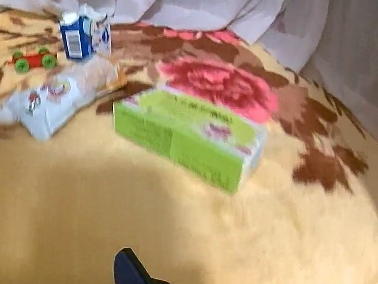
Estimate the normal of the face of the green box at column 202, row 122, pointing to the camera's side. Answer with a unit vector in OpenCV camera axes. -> [0.14, -0.86, -0.49]
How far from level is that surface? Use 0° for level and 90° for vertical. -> 8°
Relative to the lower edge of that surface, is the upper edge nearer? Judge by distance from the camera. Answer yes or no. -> no
